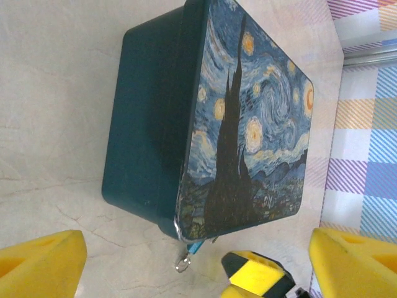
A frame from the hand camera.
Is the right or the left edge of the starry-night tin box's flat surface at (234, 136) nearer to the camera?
left
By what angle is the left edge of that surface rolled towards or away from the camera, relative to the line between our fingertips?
48° towards
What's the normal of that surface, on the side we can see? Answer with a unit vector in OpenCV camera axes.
[0.76, 0.08, -0.65]
